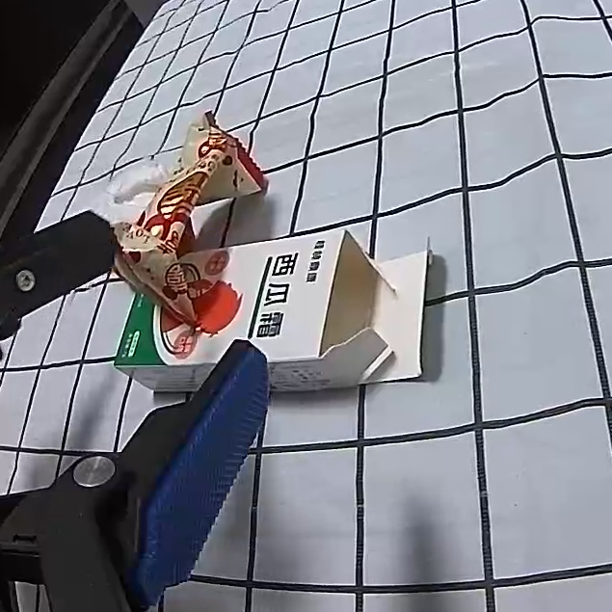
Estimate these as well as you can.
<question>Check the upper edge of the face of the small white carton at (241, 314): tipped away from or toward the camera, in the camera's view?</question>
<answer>Away from the camera.</answer>
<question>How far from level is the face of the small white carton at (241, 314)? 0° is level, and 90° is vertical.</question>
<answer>1 degree.</answer>
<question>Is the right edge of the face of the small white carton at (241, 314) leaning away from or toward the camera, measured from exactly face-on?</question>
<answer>Toward the camera.</answer>
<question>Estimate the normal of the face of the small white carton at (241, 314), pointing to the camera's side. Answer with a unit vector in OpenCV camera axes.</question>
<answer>(-0.50, -0.48, -0.72)</answer>
